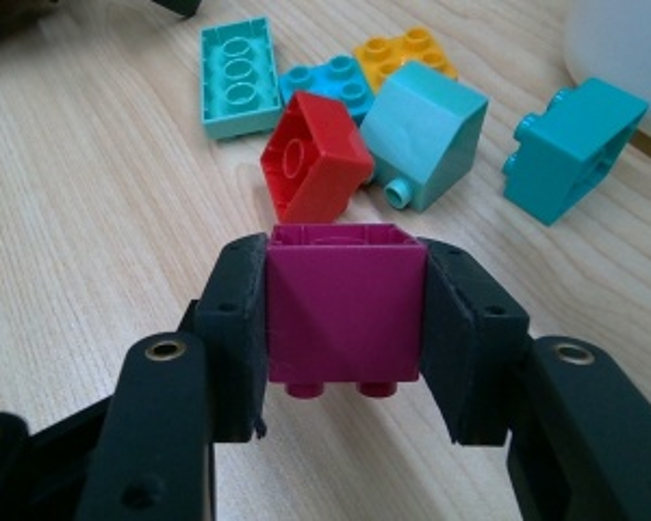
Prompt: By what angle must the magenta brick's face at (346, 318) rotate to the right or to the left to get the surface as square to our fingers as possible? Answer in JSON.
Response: {"turn": "right", "degrees": 1}

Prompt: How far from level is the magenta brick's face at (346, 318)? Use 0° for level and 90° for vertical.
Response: 44 degrees.

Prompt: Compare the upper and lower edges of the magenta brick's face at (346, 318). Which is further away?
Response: The lower edge.

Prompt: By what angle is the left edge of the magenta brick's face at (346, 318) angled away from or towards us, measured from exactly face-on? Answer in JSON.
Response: {"direction": "towards", "degrees": 5}

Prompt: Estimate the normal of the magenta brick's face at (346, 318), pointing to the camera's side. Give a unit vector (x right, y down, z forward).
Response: x=0.03, y=0.20, z=-0.98

